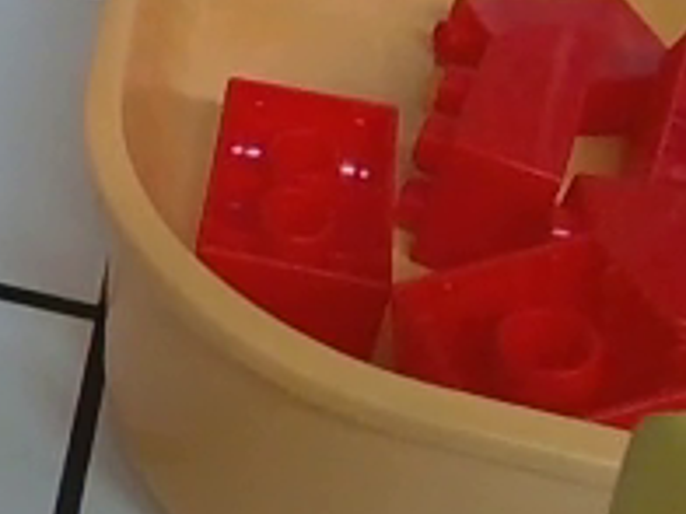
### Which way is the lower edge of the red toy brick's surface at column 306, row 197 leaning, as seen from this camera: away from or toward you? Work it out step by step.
Normal (right, down, forward): [0.25, -0.65, -0.72]
Result: toward

